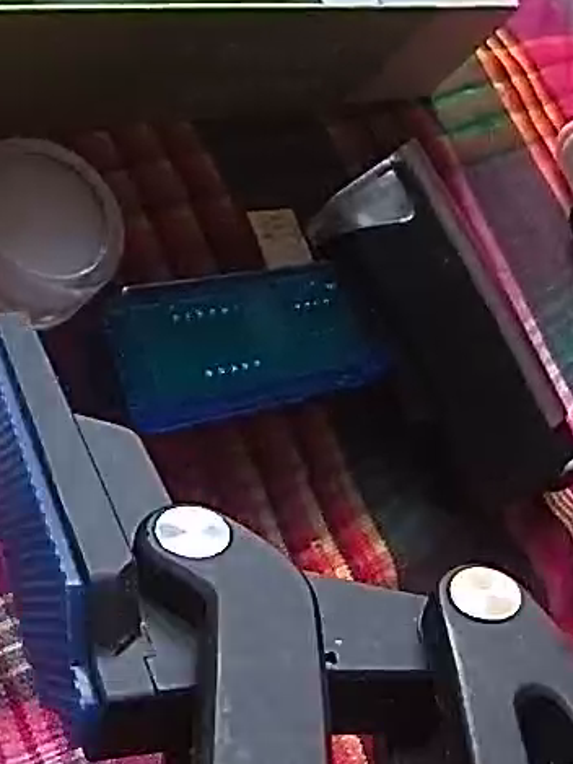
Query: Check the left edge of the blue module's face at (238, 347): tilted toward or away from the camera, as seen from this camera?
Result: Toward.
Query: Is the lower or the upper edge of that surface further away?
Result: Upper.
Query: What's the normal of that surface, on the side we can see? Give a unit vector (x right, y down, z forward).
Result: (0.62, -0.30, -0.73)
